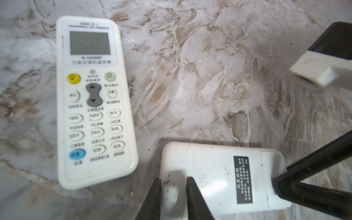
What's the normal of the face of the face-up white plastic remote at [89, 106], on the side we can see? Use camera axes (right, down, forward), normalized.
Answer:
[0.28, -0.32, -0.90]
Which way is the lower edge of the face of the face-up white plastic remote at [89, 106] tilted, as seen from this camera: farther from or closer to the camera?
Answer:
closer
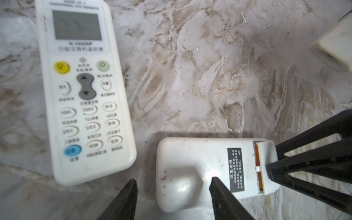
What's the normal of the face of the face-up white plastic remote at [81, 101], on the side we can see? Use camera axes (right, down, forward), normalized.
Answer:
[0.34, -0.23, -0.91]
